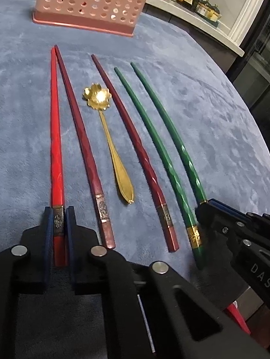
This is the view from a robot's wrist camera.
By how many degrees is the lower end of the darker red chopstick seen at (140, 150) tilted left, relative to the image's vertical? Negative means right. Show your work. Ends: lower (174, 251); upper (91, 54)
Result: -23
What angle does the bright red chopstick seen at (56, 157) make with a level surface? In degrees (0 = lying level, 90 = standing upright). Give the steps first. Ends: lower (60, 266); upper (53, 47)
Axis, upper to lower (right, down, forward): (0.20, 0.91, -0.37)
Up: (0.46, -0.40, -0.79)
Result: 1 deg
